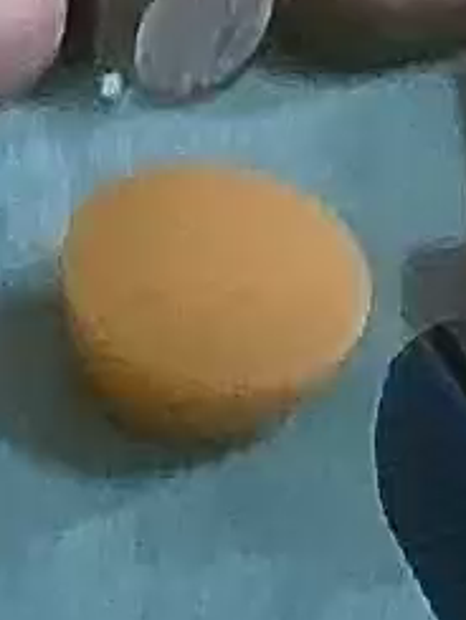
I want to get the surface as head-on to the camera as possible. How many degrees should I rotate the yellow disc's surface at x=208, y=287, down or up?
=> Turn it down by 41°.
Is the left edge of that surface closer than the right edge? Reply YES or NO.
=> YES
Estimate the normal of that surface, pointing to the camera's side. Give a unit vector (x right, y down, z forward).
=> (0.22, -0.63, -0.74)
